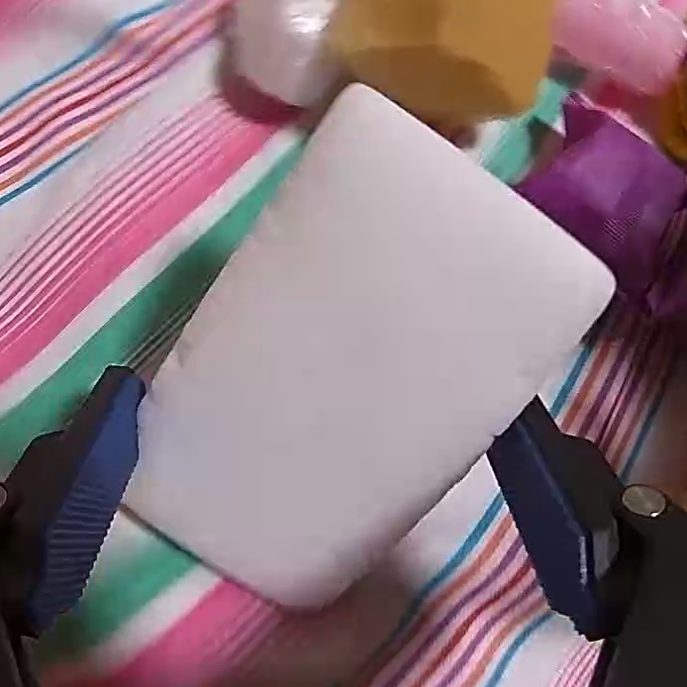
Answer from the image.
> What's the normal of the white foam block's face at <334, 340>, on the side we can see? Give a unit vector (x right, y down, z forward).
(-0.24, 0.16, -0.96)
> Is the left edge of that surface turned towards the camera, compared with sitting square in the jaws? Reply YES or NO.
NO
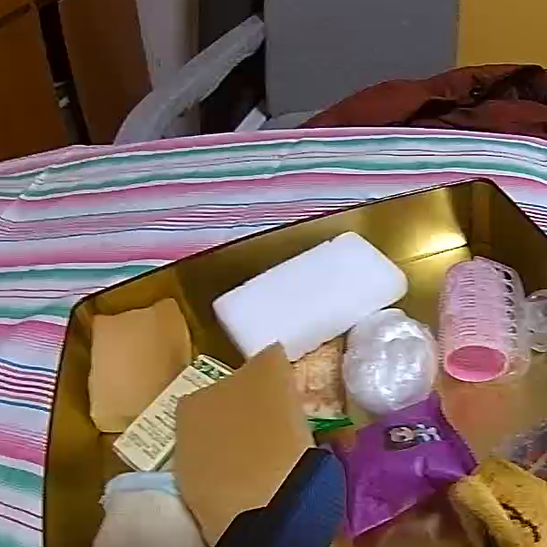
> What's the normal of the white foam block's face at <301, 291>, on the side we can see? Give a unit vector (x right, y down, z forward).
(-0.13, -0.71, -0.69)
